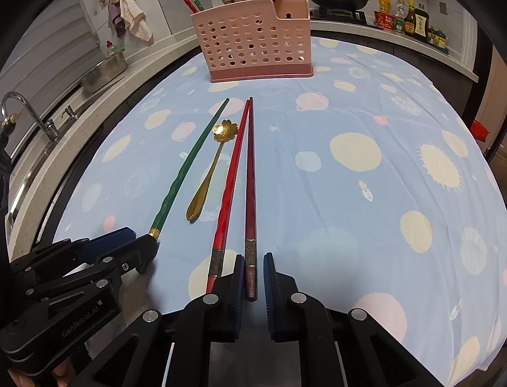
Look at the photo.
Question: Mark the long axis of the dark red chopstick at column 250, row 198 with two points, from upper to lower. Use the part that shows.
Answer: column 251, row 97 and column 251, row 301

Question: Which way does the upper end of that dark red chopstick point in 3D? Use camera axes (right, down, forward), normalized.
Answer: x=-0.01, y=-0.81, z=0.59

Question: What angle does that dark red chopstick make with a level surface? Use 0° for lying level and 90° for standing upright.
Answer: 1 degree

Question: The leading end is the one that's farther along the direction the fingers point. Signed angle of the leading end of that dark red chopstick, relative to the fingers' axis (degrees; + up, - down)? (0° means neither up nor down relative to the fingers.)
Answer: 44

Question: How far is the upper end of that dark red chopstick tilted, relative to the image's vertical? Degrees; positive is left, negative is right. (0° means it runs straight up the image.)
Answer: 0

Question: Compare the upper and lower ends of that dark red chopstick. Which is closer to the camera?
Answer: the lower end

